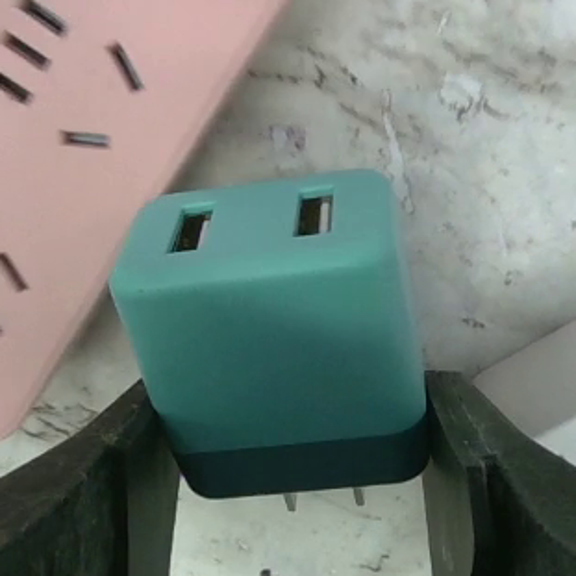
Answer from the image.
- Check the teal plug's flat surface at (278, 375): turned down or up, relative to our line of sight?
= down
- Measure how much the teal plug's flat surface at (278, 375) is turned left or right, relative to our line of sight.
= 5 deg left
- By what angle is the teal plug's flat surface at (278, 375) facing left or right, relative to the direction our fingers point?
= 1 deg left
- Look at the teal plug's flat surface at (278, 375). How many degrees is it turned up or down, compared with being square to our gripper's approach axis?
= 13 deg up
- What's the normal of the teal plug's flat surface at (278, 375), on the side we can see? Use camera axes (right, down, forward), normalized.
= (-0.06, 0.61, -0.79)
